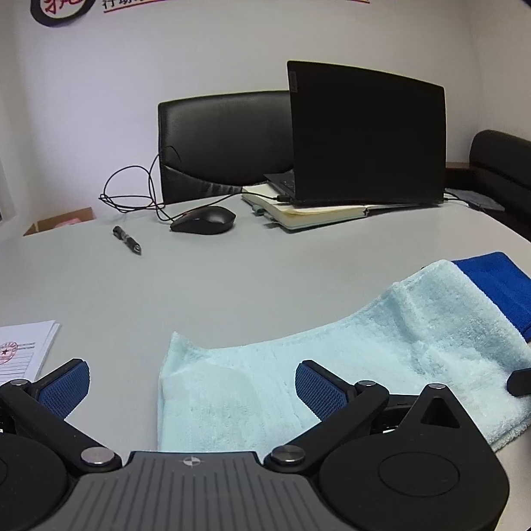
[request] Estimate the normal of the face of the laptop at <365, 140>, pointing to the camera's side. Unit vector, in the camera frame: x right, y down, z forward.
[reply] [0.23, 0.41, -0.88]
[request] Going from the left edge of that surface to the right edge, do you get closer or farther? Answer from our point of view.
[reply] Farther.
